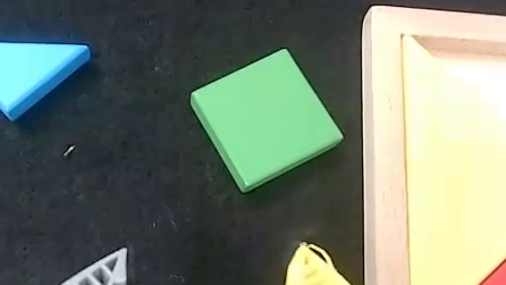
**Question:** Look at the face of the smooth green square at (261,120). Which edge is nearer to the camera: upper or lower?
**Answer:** lower

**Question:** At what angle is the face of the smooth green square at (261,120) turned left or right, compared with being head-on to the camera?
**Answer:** right by 12°

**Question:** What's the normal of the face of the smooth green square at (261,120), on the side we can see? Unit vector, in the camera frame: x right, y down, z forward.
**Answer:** x=0.18, y=-0.32, z=-0.93

